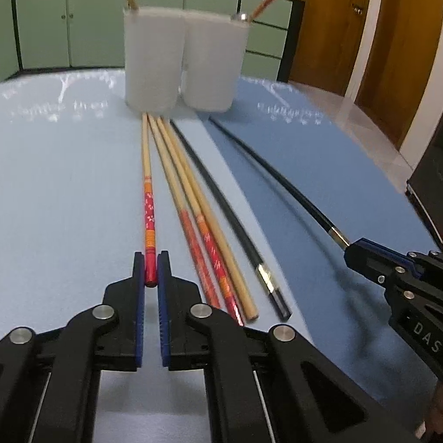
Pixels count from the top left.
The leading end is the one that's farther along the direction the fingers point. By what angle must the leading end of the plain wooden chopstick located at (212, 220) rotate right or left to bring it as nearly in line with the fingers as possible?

Turn it 12 degrees right

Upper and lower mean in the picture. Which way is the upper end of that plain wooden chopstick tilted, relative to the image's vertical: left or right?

Left

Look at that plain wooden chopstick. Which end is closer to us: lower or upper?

The lower end

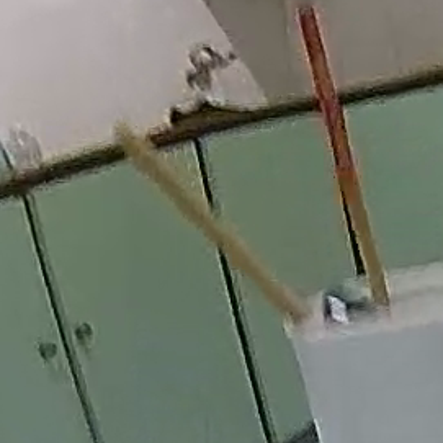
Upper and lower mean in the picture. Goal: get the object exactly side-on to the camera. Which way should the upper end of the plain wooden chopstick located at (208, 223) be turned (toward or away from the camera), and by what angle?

Turn it 9 degrees away from the camera

